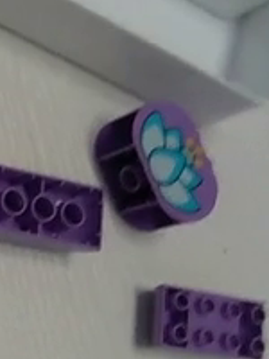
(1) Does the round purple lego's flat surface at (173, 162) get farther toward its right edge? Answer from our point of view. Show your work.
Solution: Normal (right, down, forward): (0.61, -0.21, -0.76)
Result: Yes.
